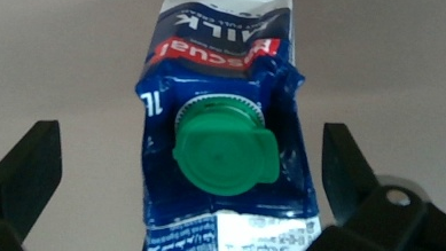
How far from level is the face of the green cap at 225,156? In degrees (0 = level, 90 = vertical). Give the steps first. Normal (right, down, forward): x=-0.08, y=0.42, z=-0.90
Up: x=0.00, y=0.52, z=-0.85
Result: 8°
